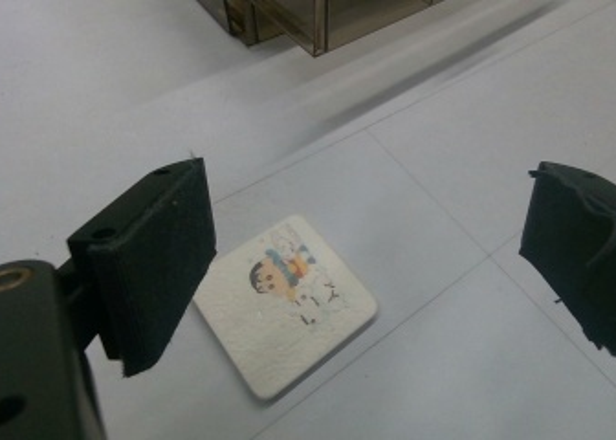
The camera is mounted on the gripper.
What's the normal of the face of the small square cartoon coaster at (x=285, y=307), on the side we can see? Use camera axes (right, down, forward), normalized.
x=0.01, y=-0.52, z=-0.85

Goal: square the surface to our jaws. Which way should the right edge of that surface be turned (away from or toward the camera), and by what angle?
turn it toward the camera by 5°

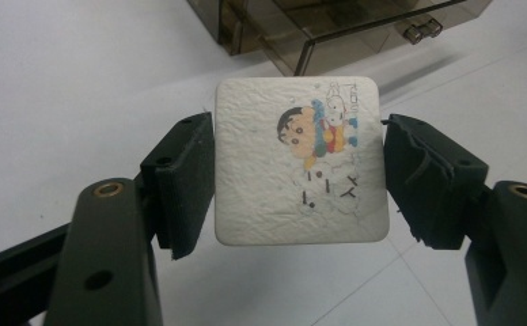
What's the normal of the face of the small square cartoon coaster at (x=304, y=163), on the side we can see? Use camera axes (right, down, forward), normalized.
x=-0.02, y=-0.23, z=-0.97

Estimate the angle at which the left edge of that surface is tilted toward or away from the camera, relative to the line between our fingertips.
toward the camera by 2°

